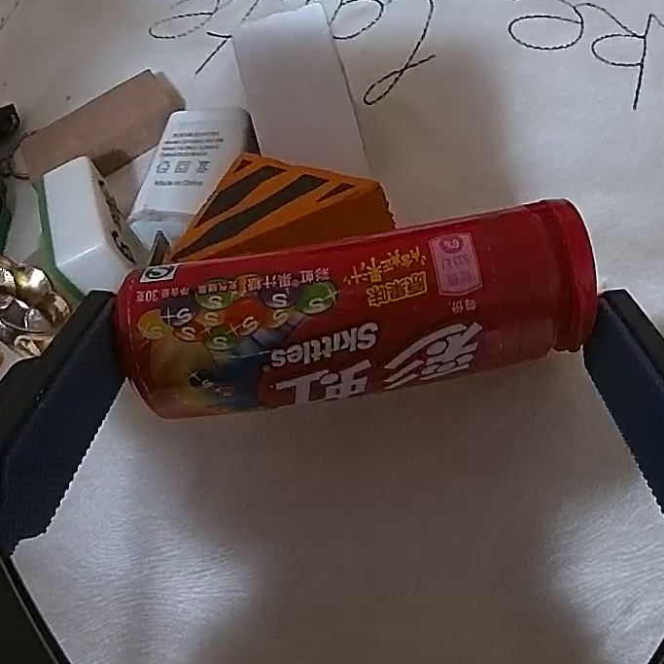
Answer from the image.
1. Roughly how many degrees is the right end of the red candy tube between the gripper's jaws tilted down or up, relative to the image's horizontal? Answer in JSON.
{"direction": "up", "degrees": 10}
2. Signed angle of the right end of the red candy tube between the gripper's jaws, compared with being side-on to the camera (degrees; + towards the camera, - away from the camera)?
1
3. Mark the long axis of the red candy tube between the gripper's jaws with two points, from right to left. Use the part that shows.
(x=595, y=267) and (x=118, y=349)
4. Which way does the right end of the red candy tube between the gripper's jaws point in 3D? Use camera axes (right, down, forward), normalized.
x=0.98, y=-0.17, z=-0.06
